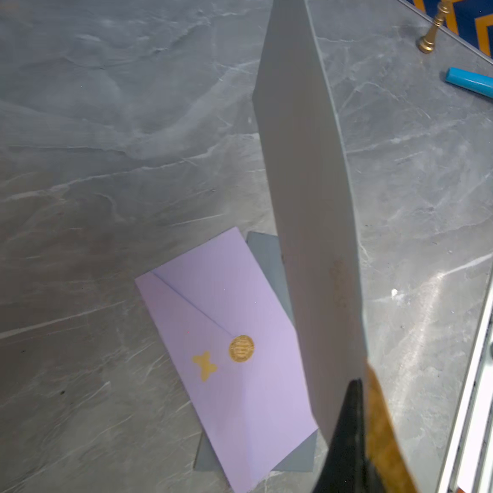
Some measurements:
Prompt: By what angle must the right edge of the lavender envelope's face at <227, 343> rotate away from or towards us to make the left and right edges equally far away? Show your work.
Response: Normal (right, down, forward): (-0.15, -0.29, -0.94)
Result: turn it away from us by 12°

